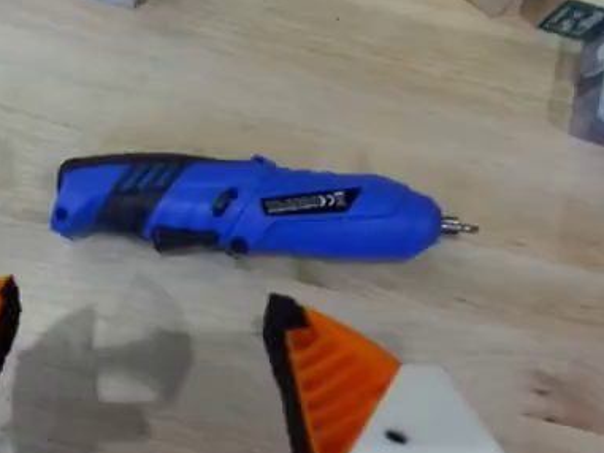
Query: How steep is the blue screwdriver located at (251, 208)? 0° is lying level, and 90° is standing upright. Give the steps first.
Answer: Ends: right (477, 234); left (53, 186)
Axis, left to right (right, down, forward): x=0.97, y=0.13, z=0.21
Up: x=0.29, y=-0.26, z=-0.92
Result: 3 degrees
